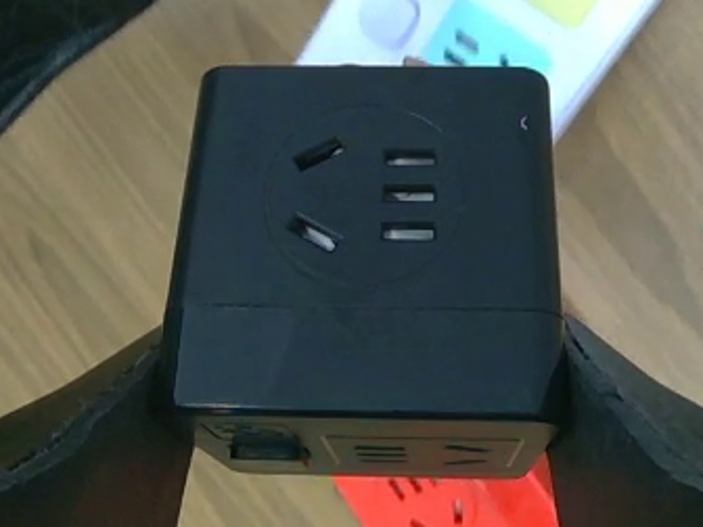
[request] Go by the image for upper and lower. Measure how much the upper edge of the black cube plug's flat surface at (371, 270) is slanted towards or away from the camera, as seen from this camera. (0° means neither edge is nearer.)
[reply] 20° away
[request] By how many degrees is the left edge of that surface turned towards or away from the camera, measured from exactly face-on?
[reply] 4° away
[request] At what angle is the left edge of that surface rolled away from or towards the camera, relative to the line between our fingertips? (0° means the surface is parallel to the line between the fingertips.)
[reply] 1° away
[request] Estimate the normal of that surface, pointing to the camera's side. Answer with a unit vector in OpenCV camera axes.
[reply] (-0.09, -0.35, -0.93)
